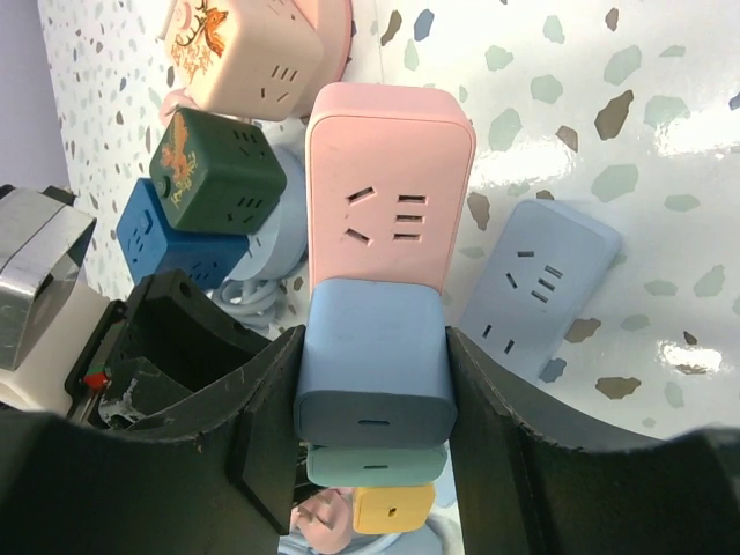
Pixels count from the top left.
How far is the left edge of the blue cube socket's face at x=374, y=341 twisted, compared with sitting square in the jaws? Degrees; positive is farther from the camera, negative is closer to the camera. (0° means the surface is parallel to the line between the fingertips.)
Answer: -6
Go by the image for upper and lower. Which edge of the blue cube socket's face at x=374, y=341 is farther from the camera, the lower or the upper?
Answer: The upper edge.
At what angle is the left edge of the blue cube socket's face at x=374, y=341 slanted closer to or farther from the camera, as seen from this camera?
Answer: Closer to the camera by 6 deg.
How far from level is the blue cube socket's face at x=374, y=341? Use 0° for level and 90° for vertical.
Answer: 67 deg.
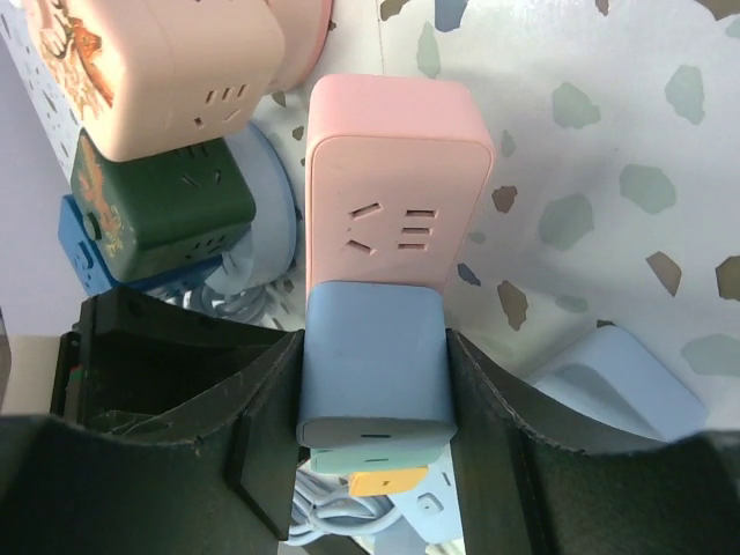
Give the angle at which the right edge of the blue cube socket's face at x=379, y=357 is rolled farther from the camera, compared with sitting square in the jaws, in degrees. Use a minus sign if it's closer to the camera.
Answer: 6
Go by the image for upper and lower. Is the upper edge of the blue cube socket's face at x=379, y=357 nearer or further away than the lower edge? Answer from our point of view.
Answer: Further away.
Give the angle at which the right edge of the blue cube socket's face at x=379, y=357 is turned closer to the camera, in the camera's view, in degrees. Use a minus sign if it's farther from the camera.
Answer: -6
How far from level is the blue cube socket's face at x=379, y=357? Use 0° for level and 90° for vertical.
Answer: 77 deg.
